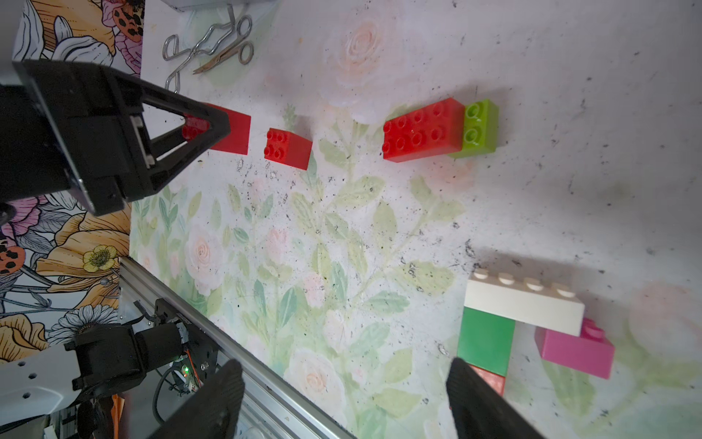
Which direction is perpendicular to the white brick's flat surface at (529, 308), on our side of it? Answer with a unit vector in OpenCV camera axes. x=-0.50, y=0.01, z=-0.86
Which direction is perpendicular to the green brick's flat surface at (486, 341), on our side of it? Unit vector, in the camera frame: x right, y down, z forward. x=-0.51, y=0.00, z=-0.86
